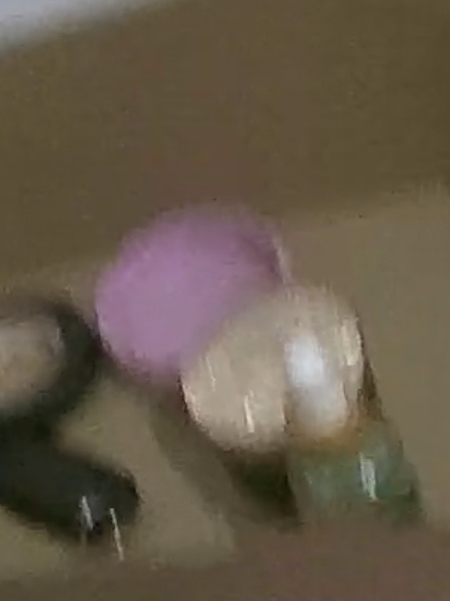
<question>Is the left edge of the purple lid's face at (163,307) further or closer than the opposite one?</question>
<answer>Further</answer>
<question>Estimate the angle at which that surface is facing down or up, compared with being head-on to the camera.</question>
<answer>39 degrees up</answer>
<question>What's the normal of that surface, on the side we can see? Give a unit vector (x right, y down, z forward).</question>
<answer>[-0.08, -0.63, -0.77]</answer>
